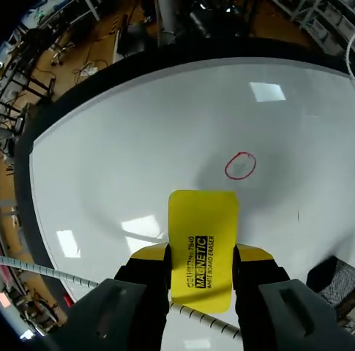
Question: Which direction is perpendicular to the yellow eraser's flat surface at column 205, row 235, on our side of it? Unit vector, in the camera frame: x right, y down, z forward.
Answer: (-0.13, -0.17, -0.98)

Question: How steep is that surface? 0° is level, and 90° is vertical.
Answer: 8 deg

